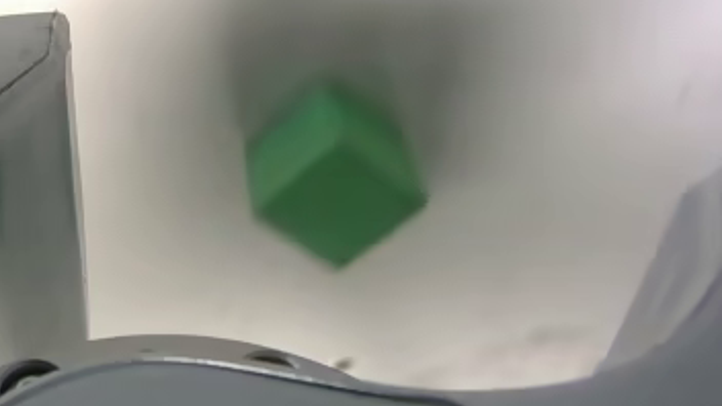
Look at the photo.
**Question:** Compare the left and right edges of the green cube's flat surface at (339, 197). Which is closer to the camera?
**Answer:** Left

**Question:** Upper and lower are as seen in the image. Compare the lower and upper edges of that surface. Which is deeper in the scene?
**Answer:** Lower

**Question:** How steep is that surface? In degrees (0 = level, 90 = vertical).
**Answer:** 0°

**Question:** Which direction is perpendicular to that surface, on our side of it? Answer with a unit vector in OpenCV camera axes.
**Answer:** (0.17, 0.62, -0.77)

